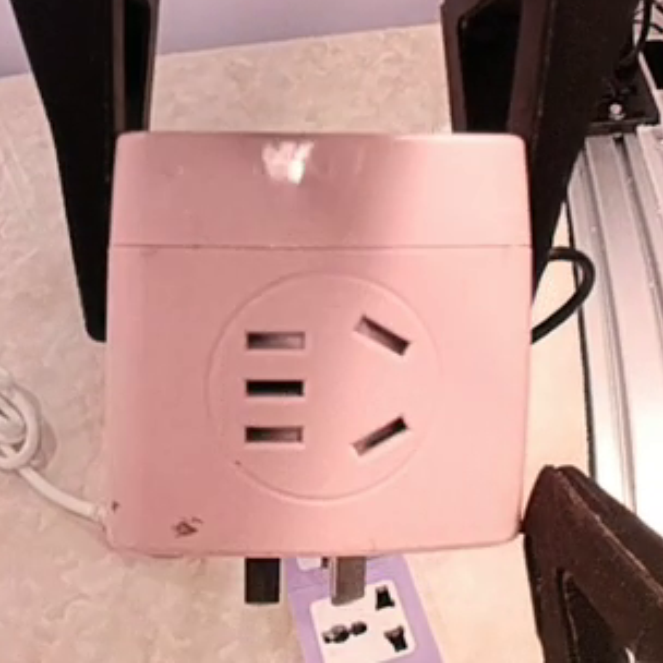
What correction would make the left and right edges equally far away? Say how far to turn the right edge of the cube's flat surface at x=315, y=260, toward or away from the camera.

turn it 4 deg toward the camera

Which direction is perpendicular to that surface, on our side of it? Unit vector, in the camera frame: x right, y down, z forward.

(0.09, 0.05, -0.99)

